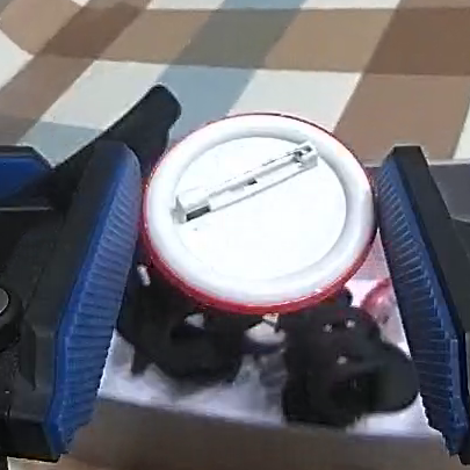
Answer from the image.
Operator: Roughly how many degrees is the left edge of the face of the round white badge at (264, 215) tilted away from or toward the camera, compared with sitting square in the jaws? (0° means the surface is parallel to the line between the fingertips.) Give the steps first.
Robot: Normal (right, down, forward): [-0.07, -0.43, -0.90]
Line between the fingertips: [1.00, 0.01, -0.03]
Result: Away by 3 degrees
